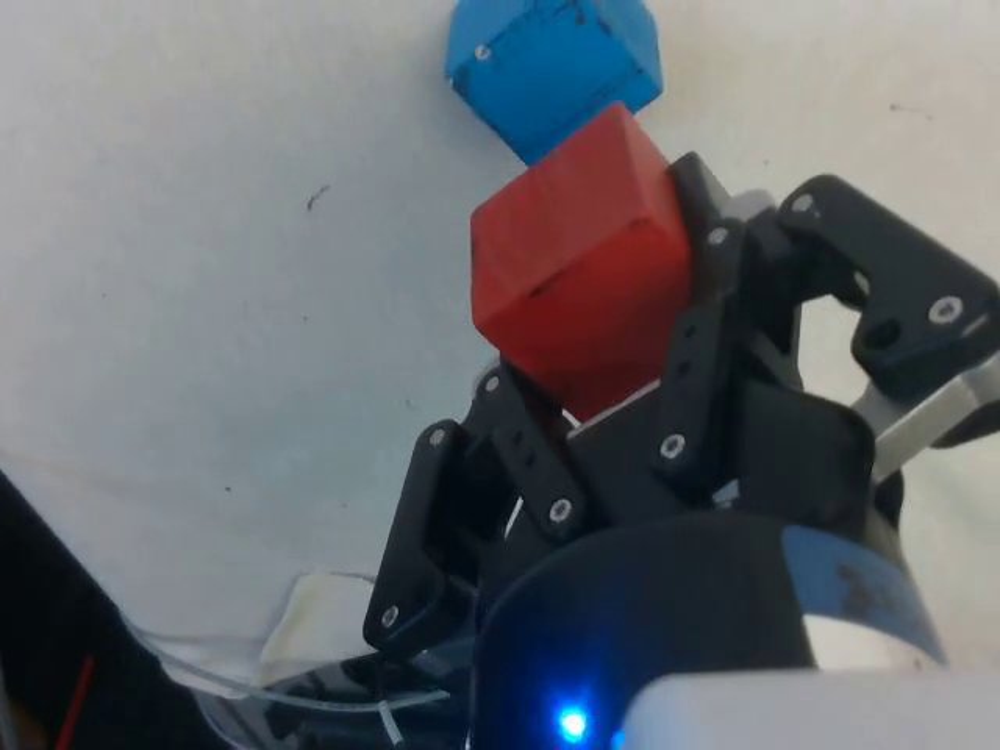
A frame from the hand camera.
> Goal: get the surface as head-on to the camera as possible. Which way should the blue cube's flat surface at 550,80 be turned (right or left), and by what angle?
0°
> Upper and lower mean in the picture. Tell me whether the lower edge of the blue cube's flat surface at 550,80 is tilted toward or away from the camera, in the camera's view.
away
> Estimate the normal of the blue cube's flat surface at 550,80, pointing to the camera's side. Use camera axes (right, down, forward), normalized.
(-0.04, 0.71, -0.71)
